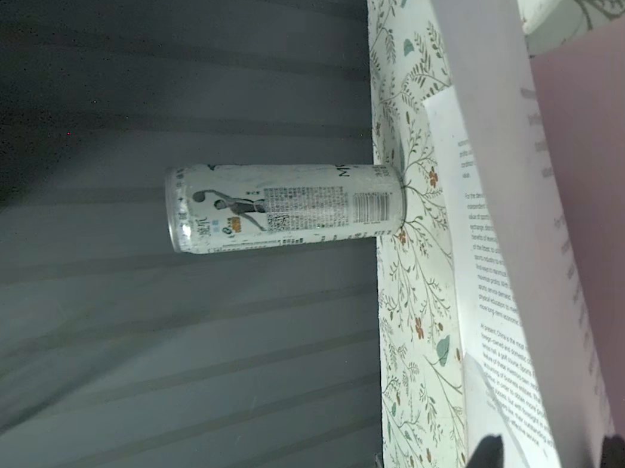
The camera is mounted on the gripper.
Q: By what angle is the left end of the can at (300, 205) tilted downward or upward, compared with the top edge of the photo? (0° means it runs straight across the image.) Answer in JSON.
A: {"direction": "down", "degrees": 2}
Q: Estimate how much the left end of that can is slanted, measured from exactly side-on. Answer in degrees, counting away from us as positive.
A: -6
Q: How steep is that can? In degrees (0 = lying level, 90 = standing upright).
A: 89°
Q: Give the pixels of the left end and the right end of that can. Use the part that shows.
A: (166, 211) and (404, 201)
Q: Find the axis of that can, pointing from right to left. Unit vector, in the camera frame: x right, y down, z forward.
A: [-0.99, 0.08, -0.12]
